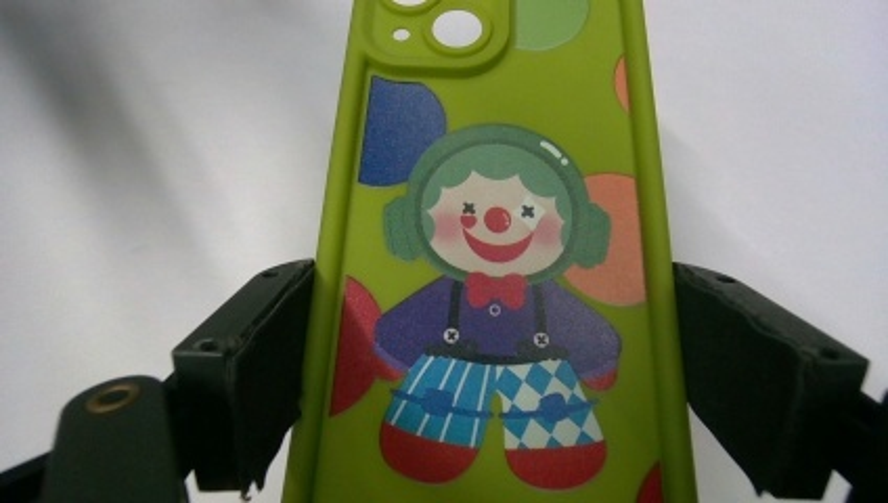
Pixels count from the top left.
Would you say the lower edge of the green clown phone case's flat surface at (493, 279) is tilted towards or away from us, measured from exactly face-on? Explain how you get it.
Normal (right, down, forward): [-0.04, -0.27, -0.96]
Result: Towards us
